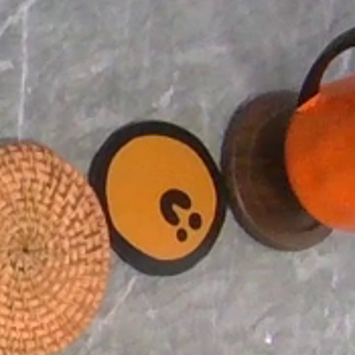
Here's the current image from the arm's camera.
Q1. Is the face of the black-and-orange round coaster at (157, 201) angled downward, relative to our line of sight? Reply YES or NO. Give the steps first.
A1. Normal (right, down, forward): [0.77, -0.12, -0.63]
Result: NO

